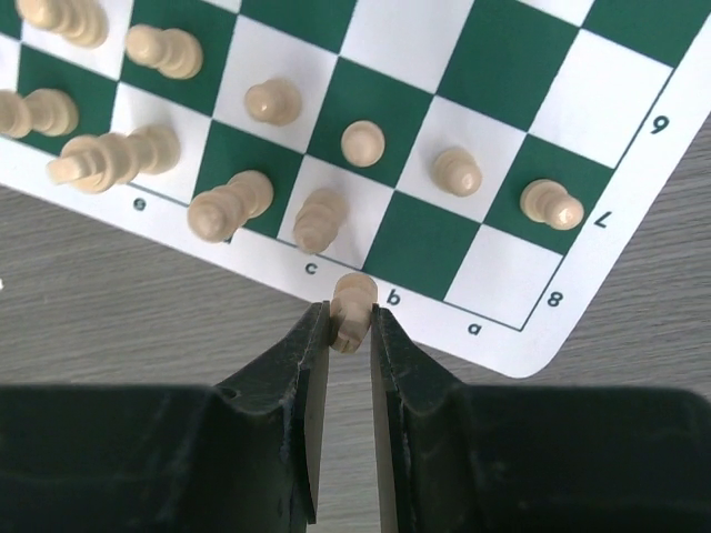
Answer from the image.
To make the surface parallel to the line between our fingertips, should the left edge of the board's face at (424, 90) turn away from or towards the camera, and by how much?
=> turn it 3° towards the camera
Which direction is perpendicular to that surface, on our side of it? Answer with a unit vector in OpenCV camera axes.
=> x=-0.06, y=0.35, z=-0.94
